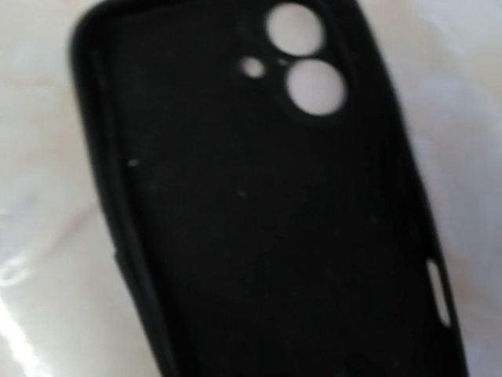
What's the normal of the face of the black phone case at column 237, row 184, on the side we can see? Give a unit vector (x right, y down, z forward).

(0.17, -0.07, -0.98)

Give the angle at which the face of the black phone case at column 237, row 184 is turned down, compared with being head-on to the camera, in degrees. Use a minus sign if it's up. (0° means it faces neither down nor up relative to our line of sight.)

-5

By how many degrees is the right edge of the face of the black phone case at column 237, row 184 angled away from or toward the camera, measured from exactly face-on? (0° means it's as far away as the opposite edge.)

away from the camera by 8 degrees

